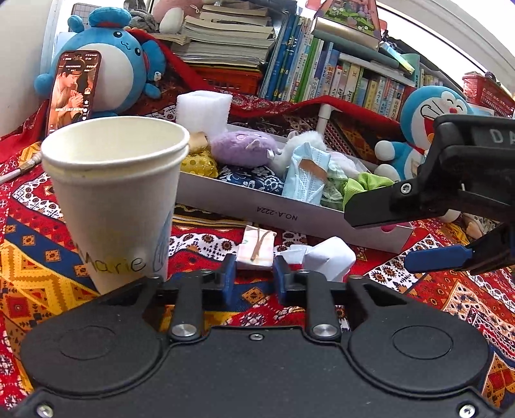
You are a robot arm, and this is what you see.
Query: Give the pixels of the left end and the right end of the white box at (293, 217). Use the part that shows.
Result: (177, 185) and (408, 247)
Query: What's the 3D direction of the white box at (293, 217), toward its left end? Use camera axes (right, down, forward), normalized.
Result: [-0.96, -0.26, -0.05]
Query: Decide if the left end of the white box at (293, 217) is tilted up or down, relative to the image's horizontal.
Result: up
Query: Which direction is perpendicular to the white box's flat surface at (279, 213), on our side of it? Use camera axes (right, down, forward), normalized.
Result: [-0.10, 0.54, -0.84]
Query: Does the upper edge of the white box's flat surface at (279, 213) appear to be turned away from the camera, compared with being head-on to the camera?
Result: no
